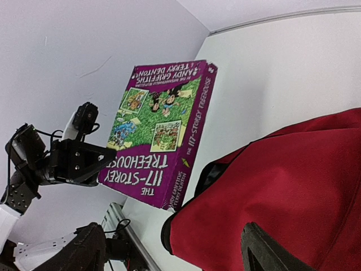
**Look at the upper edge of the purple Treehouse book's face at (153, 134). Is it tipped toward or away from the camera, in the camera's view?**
away

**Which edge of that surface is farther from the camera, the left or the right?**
left

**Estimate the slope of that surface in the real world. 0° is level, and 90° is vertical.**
19°

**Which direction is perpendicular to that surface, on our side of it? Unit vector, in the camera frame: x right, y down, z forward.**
x=-0.47, y=-0.36, z=-0.80

